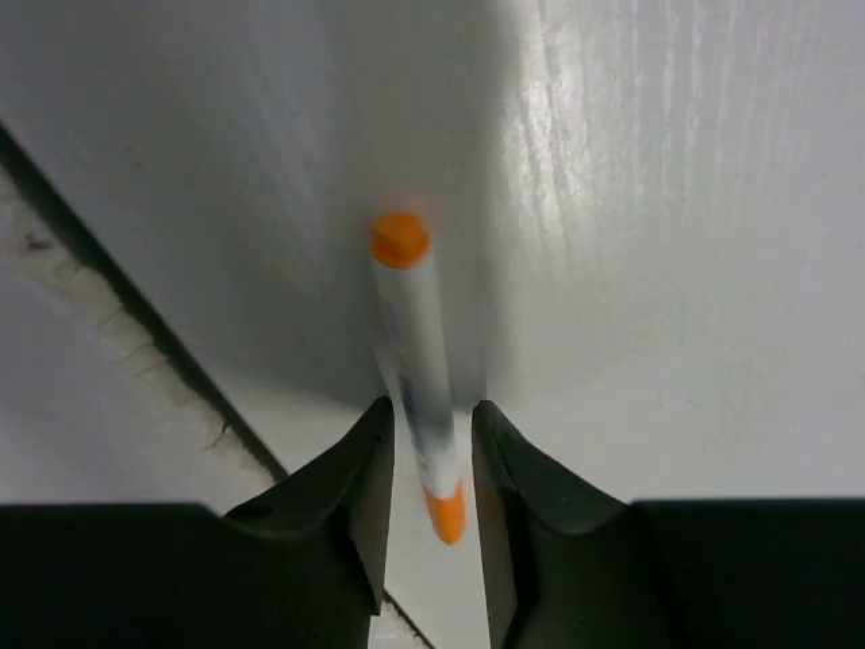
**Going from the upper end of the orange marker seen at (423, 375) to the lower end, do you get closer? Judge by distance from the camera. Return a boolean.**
false

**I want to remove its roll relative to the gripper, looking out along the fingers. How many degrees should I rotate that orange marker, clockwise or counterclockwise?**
turn it 6 degrees clockwise

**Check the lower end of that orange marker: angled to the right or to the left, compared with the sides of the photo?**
to the right

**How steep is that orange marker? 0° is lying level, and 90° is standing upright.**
1 degree

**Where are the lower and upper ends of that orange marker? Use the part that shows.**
(452, 544) and (396, 213)

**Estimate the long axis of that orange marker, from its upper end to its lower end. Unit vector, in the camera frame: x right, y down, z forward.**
[0.11, 0.77, 0.63]

